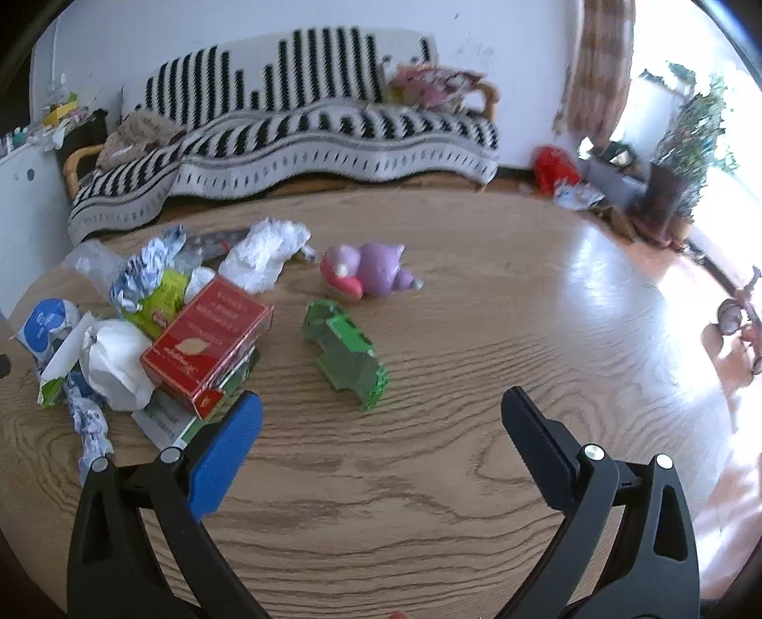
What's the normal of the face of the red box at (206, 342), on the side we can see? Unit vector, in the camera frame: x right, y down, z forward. (0.20, -0.61, -0.76)
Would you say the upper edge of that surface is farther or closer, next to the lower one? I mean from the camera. Farther.
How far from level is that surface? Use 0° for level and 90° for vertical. 7°.
